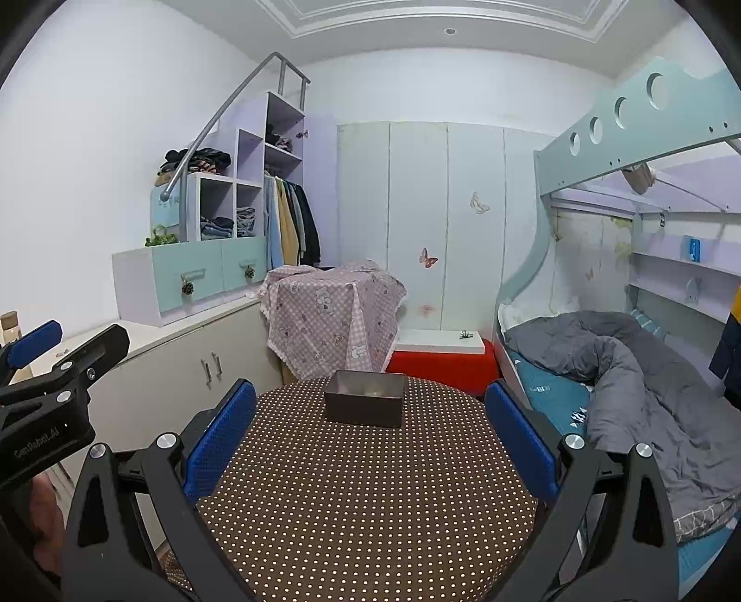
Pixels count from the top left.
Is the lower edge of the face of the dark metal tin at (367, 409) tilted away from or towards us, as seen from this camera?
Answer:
away
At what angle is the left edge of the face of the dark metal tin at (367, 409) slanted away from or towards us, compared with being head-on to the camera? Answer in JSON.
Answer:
{"direction": "away", "degrees": 13}
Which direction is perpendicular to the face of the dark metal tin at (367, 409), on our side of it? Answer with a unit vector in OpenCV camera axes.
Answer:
x=-0.17, y=0.22, z=-0.96
